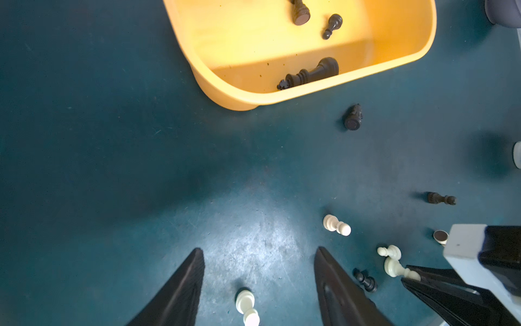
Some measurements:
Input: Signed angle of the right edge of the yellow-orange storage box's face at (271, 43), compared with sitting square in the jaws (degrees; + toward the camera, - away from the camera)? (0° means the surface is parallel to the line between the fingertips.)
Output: -18
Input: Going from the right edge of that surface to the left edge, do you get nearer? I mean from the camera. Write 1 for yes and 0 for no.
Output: 1
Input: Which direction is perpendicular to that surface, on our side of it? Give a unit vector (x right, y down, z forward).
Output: x=0.32, y=-0.02, z=-0.95
